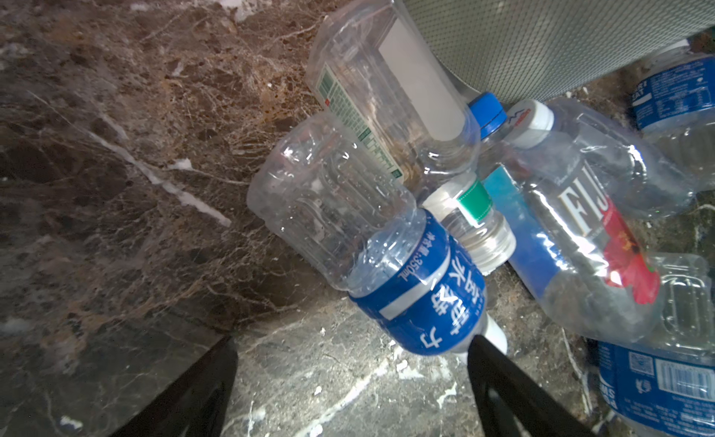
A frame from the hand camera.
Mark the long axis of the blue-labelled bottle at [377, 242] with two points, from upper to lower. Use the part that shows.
[280, 141] and [494, 364]

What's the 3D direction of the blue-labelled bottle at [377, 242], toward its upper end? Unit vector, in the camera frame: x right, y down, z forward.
x=-0.71, y=-0.69, z=-0.11

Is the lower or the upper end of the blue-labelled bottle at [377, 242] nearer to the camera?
upper

